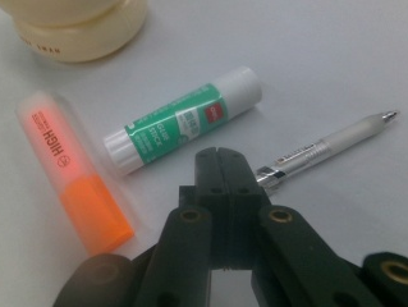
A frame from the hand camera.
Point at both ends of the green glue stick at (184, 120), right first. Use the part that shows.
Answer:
(257, 78) and (112, 161)
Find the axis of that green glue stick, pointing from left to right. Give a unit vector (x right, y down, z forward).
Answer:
(0.84, -0.51, 0.21)
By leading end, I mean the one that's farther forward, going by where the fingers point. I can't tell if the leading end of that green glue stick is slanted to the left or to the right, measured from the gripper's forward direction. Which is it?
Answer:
right
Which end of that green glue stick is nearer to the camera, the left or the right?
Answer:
left
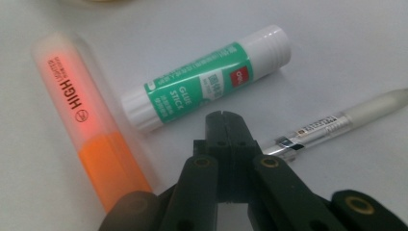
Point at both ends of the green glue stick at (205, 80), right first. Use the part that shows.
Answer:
(288, 42) and (126, 116)
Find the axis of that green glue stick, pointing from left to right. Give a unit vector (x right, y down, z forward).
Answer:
(0.90, -0.43, 0.09)
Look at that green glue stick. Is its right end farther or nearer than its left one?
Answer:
farther
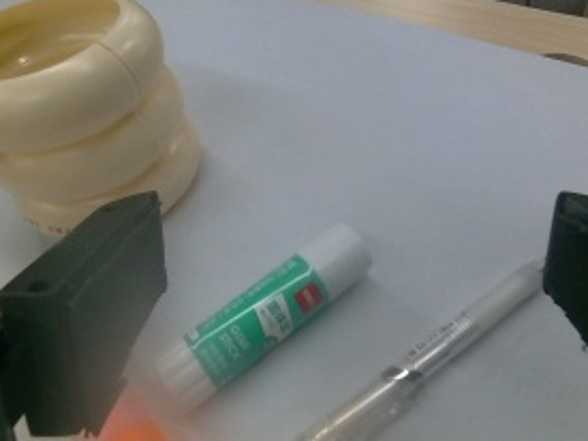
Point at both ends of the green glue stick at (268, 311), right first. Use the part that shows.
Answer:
(361, 238) and (164, 393)
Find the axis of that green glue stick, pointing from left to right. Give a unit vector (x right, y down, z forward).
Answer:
(0.78, -0.56, 0.29)
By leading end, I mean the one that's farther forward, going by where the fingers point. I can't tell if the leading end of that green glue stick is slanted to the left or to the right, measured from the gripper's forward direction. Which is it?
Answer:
right
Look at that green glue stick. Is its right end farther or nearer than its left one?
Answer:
farther
